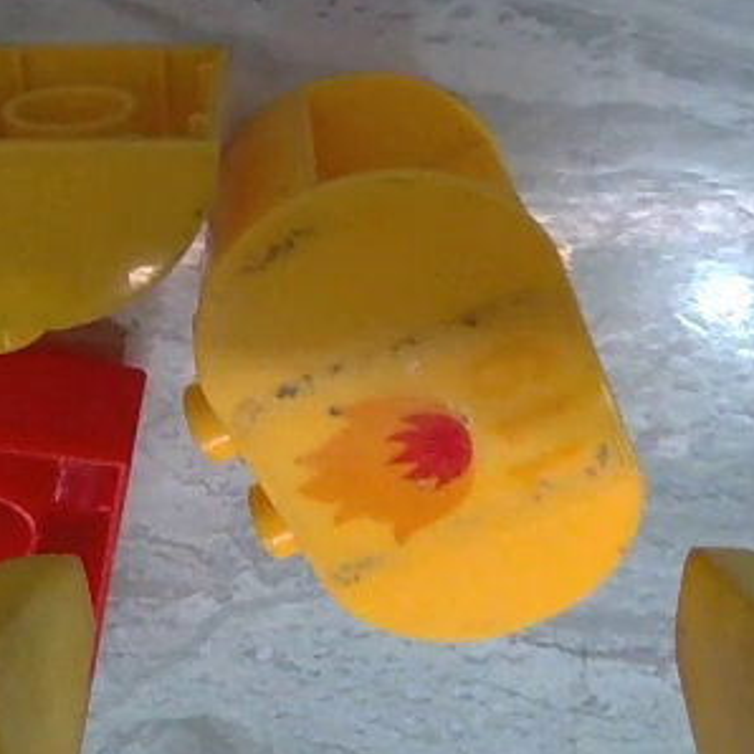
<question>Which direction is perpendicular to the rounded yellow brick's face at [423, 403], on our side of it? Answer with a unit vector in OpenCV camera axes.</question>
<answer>(0.07, 0.58, -0.82)</answer>
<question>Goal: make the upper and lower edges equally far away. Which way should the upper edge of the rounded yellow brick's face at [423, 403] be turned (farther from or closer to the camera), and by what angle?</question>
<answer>turn it farther from the camera by 37°</answer>
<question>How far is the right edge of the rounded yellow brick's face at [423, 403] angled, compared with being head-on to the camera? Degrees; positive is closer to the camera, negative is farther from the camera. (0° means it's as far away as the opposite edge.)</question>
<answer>-8</answer>
